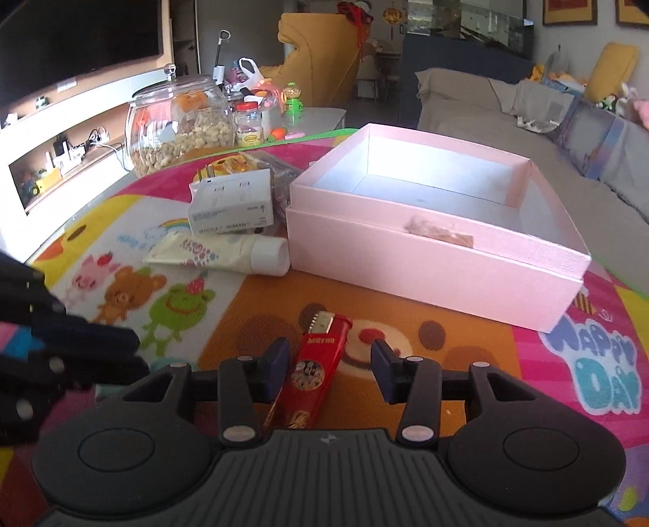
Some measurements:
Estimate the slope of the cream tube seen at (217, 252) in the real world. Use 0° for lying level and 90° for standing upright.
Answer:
8 degrees.
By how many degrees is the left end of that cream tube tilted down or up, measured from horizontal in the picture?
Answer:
4 degrees up.
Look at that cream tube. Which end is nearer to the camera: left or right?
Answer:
The right end.
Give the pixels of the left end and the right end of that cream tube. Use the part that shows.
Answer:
(144, 247) and (290, 257)
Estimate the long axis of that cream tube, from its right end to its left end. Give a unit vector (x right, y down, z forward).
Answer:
(-0.95, -0.08, 0.31)
